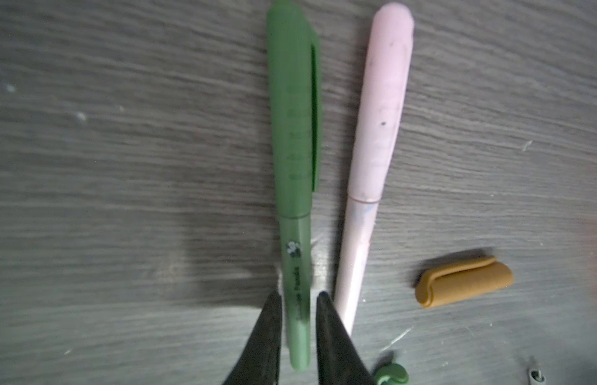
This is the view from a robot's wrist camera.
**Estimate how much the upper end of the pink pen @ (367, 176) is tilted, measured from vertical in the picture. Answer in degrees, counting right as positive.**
10

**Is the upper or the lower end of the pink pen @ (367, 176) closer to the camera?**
upper

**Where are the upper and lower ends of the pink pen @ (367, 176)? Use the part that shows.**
(397, 2) and (341, 331)

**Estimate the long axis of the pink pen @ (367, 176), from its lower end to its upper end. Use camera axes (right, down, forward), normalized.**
(0.06, -0.93, -0.37)

